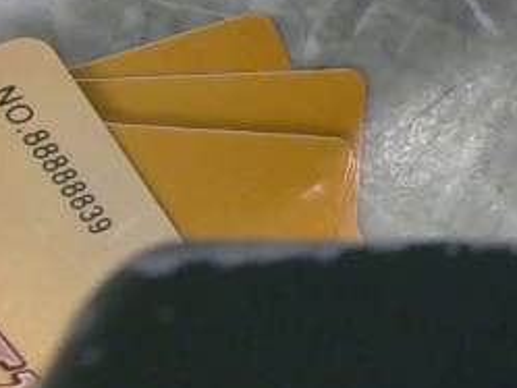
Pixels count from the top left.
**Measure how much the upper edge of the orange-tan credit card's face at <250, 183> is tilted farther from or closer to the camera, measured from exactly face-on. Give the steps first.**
Normal (right, down, forward): x=0.15, y=0.36, z=-0.92
Result: 21° closer to the camera.

